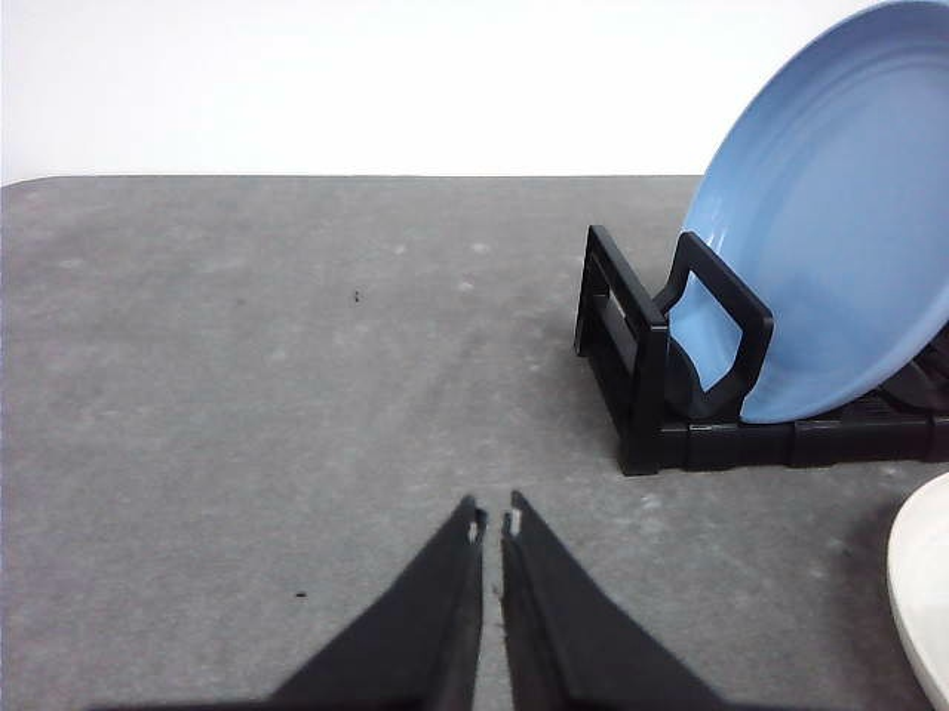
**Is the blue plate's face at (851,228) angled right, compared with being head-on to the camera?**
no

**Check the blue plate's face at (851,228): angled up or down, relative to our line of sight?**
up

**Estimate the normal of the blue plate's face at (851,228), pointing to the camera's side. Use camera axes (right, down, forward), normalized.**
[-0.95, -0.24, -0.21]

